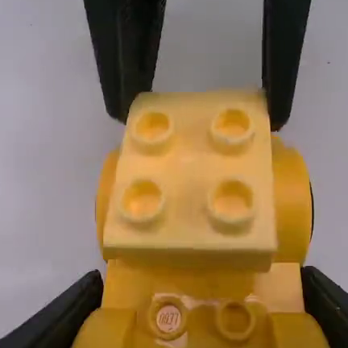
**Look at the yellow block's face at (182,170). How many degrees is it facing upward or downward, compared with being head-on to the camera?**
19 degrees upward

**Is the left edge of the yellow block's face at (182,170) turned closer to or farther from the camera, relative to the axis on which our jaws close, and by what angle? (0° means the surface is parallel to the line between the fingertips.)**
2 degrees farther from the camera

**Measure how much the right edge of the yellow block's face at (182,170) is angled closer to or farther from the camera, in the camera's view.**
5 degrees closer to the camera

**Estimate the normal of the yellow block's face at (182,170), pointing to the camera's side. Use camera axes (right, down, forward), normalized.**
[-0.11, -0.31, -0.94]

